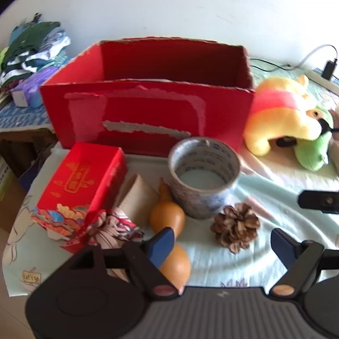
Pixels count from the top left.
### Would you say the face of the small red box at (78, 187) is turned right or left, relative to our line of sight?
left

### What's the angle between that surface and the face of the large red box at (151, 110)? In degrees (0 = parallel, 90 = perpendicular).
86 deg

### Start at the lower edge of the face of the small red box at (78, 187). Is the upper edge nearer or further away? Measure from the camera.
further away

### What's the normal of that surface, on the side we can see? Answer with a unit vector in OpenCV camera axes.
[-0.08, -0.60, -0.79]

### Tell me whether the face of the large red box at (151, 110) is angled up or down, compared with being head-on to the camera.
down

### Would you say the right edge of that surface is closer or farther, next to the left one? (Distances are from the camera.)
closer

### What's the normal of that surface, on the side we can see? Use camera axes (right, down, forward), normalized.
[-0.24, 0.74, -0.63]

